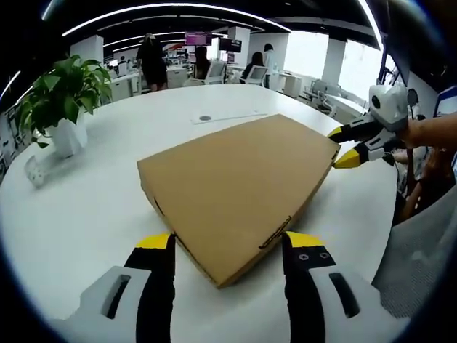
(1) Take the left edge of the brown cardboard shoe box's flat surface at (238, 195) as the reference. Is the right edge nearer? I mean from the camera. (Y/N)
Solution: N
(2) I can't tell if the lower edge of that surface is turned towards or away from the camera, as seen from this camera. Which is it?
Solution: towards
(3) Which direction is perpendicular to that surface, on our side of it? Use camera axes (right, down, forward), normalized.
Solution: [0.08, -0.73, -0.68]
